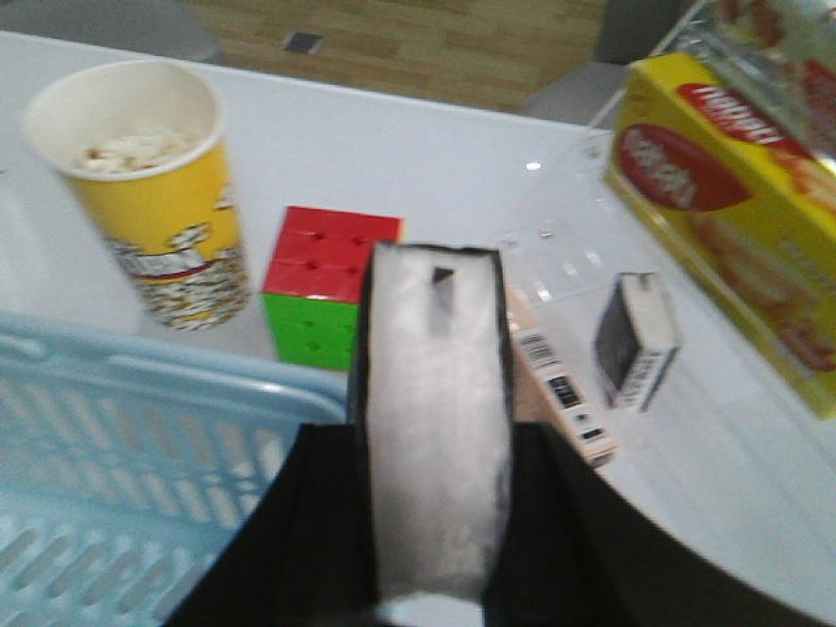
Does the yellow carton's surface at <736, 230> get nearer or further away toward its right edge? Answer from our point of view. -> Nearer
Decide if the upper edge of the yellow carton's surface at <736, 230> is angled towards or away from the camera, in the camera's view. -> Towards the camera
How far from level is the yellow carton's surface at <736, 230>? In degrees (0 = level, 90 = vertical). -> 87°
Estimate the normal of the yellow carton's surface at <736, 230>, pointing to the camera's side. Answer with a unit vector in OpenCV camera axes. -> [-0.91, 0.32, -0.24]
